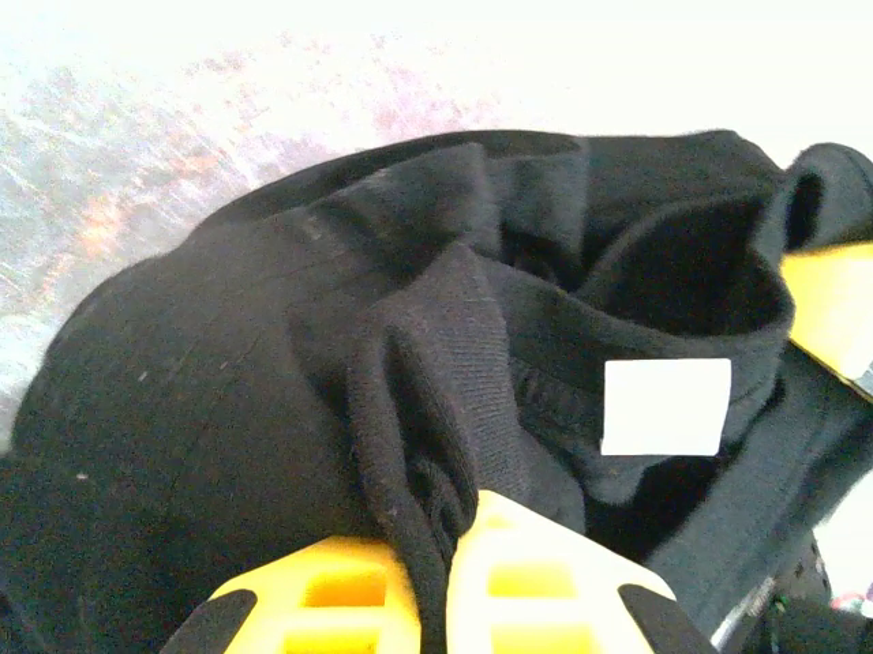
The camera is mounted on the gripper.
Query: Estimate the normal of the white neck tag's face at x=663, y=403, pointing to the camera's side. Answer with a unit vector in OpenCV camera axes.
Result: (-0.12, 0.36, -0.92)
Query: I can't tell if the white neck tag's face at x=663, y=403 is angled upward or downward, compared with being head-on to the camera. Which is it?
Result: Down
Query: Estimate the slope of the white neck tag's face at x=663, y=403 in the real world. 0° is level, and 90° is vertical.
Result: 51°
